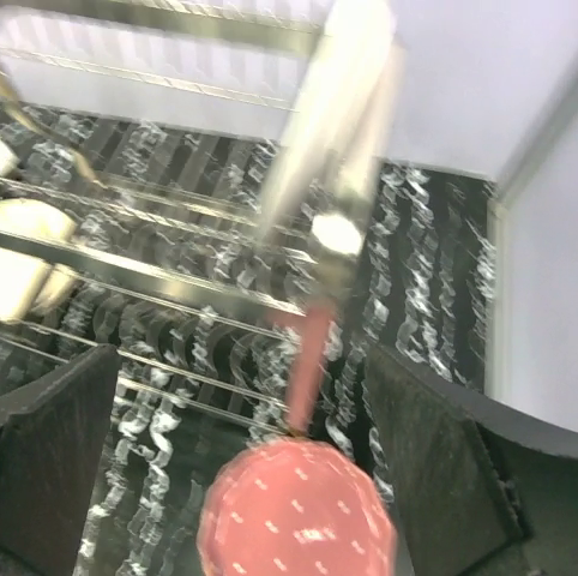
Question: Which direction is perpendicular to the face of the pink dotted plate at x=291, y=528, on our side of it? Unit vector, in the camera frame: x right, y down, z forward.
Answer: x=-0.09, y=-0.47, z=-0.88

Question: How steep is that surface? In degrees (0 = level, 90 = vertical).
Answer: 7°

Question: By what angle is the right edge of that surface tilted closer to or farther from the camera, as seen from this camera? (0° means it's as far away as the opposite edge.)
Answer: closer by 5°

